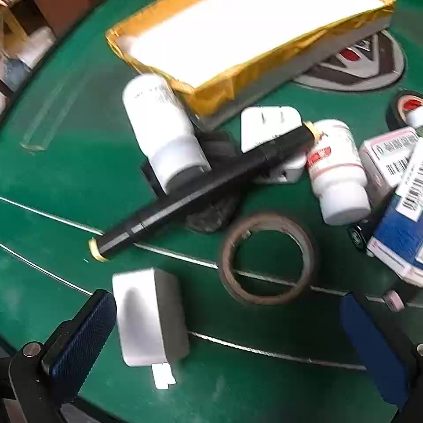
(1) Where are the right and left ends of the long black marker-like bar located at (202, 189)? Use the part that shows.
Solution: (317, 130) and (91, 253)
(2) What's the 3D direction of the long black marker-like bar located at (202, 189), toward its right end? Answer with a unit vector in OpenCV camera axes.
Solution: [0.88, -0.47, -0.05]
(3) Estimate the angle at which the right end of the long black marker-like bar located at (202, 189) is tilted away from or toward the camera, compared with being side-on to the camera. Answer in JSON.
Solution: {"direction": "toward", "degrees": 3}
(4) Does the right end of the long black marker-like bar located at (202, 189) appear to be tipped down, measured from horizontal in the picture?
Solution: no
